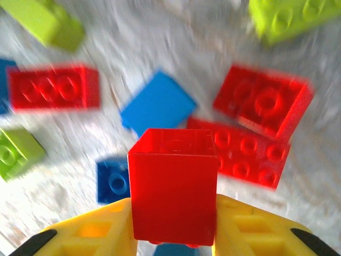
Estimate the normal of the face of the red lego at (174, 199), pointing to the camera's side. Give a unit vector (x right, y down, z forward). [-0.11, 0.26, -0.96]
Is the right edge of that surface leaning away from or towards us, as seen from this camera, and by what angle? Towards by 6 deg.
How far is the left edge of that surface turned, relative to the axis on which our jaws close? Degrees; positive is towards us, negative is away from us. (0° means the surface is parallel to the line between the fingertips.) -6
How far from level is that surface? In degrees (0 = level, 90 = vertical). 11 deg.
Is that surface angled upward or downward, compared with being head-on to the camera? Down.
